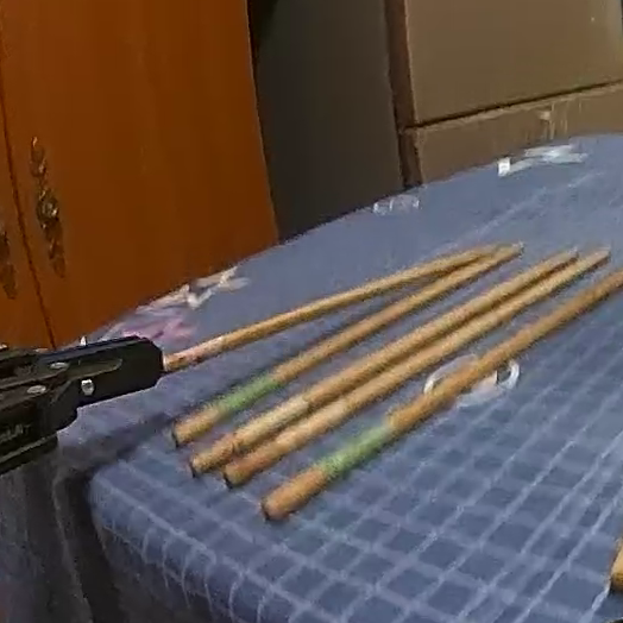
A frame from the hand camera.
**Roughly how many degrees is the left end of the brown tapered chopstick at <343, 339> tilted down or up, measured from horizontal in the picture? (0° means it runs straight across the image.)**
29° down.

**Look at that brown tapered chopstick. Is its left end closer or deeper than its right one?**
Closer.

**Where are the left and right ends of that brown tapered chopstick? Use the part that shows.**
<173, 439> and <521, 246>

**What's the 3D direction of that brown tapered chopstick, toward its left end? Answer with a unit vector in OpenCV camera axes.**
[-0.76, 0.35, -0.55]

